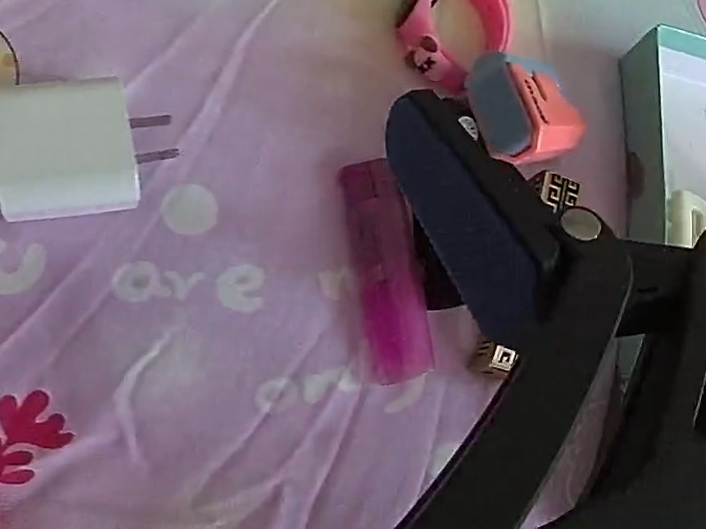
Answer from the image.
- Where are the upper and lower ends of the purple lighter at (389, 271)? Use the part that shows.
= (366, 159) and (406, 382)
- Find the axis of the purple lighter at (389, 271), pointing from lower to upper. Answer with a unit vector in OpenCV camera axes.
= [-0.21, -0.98, 0.03]
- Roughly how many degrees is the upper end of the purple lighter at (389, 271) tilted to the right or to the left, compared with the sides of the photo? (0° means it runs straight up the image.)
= Left by 10°
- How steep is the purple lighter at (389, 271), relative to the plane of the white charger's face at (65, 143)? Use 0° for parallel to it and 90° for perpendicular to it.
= 2°
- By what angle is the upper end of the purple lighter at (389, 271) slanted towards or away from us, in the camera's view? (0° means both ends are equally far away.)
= 0°
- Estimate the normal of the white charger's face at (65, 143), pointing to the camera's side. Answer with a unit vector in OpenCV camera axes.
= [0.41, -0.15, -0.90]
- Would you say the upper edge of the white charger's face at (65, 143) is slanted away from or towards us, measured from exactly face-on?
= Away
